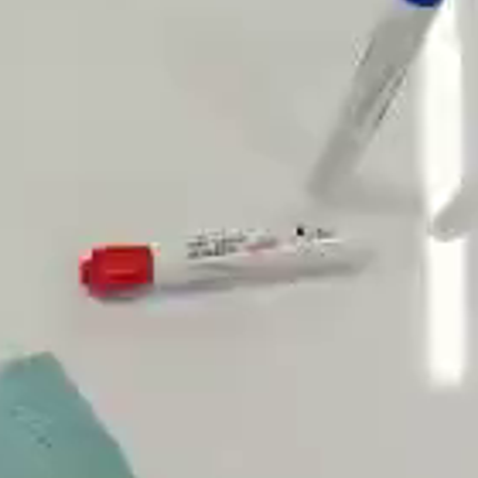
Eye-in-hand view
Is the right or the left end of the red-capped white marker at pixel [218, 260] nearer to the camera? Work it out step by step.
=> Ends: left [80, 276]; right [368, 242]
Axis, right to left (right, down, forward): x=-0.95, y=0.05, z=-0.31
Result: The left end
